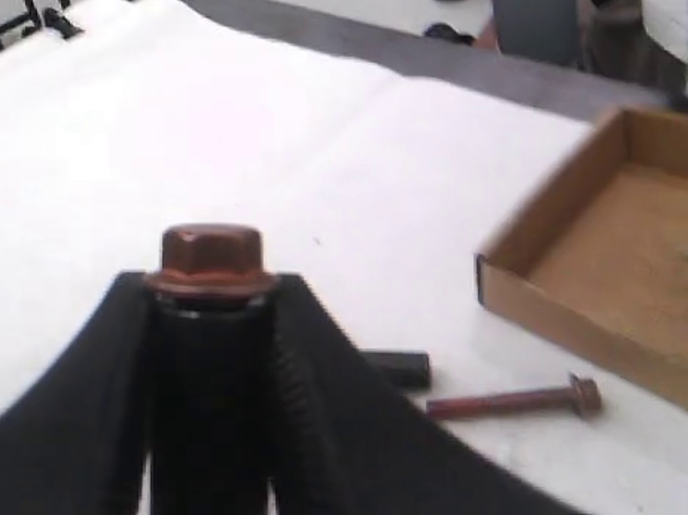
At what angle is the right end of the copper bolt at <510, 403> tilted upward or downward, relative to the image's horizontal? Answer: 6° upward
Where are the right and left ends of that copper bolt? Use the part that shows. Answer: <600, 394> and <426, 411>
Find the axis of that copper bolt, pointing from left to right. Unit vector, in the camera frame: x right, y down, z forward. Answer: (0.98, -0.17, -0.09)
